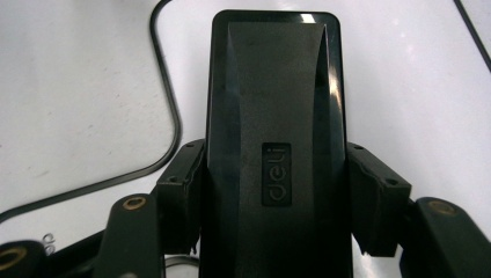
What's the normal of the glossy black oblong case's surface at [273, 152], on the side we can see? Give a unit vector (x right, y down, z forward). [-0.03, -0.18, -0.98]
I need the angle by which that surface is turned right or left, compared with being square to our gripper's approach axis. 2 degrees left.
